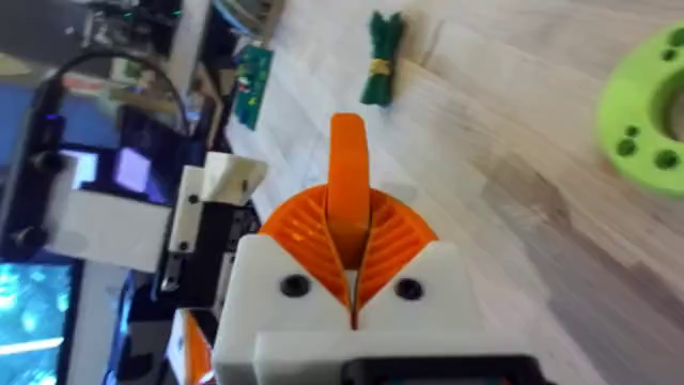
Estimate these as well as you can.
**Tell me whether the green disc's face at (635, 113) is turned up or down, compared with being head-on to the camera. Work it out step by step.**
Normal (right, down, forward): x=-0.85, y=-0.13, z=-0.50
Result: up

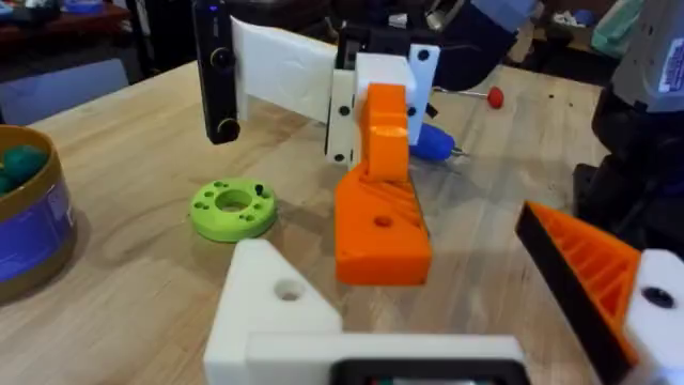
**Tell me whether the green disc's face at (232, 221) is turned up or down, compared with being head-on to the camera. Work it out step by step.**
Normal (right, down, forward): x=0.07, y=-0.78, z=-0.62
Result: up

